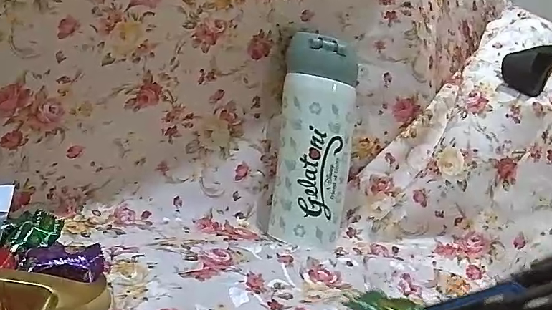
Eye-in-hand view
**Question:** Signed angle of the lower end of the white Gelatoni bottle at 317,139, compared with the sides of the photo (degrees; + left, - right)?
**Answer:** 5

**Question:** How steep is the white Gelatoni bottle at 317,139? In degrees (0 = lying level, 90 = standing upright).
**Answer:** 81°

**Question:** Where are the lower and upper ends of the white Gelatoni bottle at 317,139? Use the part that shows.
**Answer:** 303,246 and 322,33

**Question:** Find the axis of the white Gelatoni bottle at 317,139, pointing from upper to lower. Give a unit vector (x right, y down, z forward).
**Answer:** x=-0.14, y=0.99, z=0.03

